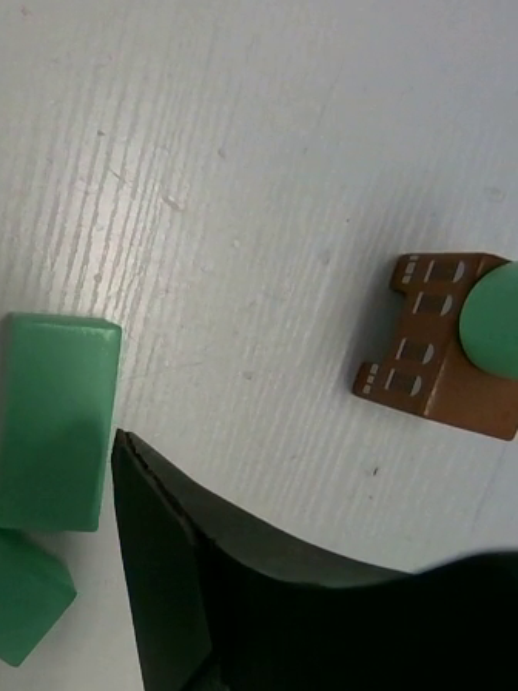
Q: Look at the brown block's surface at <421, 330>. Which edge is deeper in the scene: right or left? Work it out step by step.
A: Normal (right, down, forward): x=-0.83, y=-0.25, z=-0.49
Result: Left.
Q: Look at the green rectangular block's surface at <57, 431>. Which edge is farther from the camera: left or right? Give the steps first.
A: Normal (right, down, forward): x=0.44, y=0.12, z=-0.89
Result: Right.
